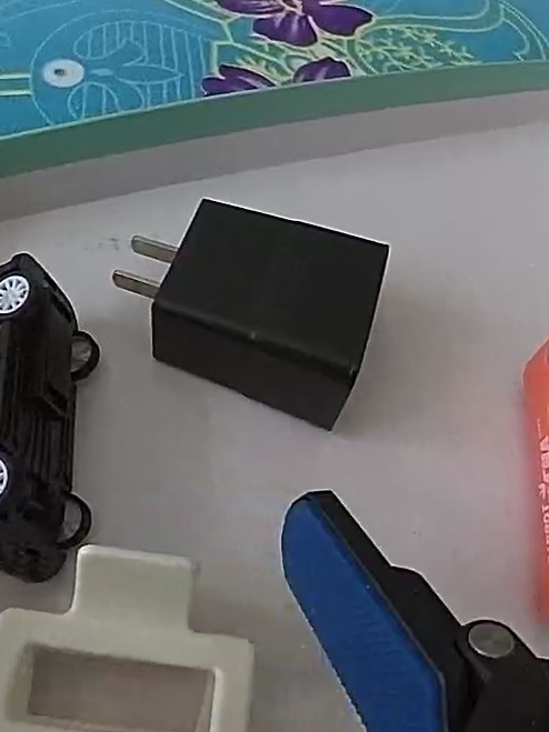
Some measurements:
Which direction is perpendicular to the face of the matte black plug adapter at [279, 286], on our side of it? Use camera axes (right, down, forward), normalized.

(0.10, -0.48, -0.87)

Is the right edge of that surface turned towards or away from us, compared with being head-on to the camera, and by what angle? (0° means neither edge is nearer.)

away by 6°

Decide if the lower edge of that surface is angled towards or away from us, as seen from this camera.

towards

